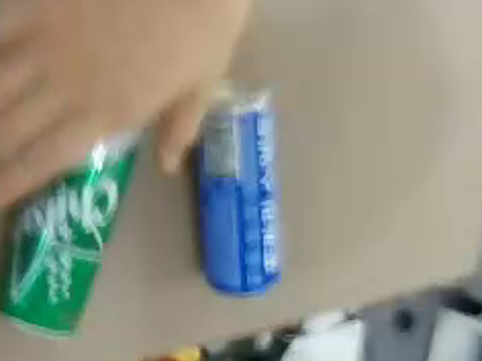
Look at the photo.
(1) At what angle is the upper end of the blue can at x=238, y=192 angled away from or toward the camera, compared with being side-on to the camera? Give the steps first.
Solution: Ends: upper x=232, y=90; lower x=241, y=295
Axis, lower to upper (right, down, forward): [-0.04, -0.93, -0.37]
Result: toward the camera by 23°
